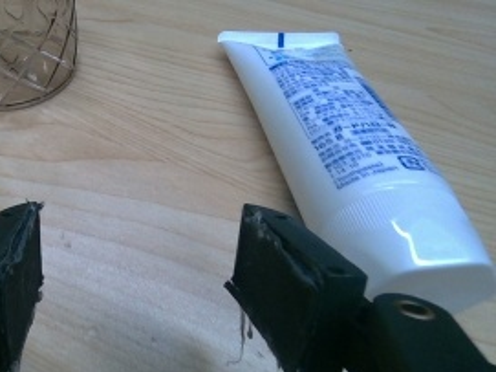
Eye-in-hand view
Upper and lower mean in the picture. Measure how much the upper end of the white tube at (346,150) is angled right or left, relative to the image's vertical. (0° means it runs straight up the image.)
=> 35° left
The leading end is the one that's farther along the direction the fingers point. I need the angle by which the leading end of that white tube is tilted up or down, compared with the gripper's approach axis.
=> 29° up
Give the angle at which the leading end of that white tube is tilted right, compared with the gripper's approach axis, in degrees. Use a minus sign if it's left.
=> -1
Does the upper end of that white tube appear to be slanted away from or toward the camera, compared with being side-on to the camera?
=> away from the camera
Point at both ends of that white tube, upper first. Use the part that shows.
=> (249,10) and (456,311)
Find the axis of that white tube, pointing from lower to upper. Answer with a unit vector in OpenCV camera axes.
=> x=-0.25, y=-0.67, z=0.70
